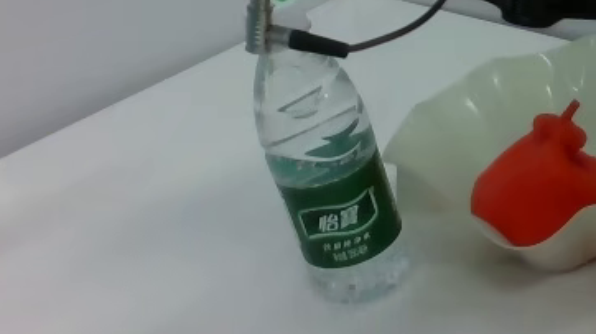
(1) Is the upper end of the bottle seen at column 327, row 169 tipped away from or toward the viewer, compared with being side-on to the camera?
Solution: Toward
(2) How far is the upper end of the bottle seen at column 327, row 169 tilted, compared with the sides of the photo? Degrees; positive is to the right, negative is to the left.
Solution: -17
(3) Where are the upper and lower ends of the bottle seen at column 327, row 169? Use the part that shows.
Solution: column 288, row 39 and column 366, row 300
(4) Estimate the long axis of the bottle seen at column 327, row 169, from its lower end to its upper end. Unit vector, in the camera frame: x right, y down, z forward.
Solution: x=-0.28, y=-0.89, z=-0.35
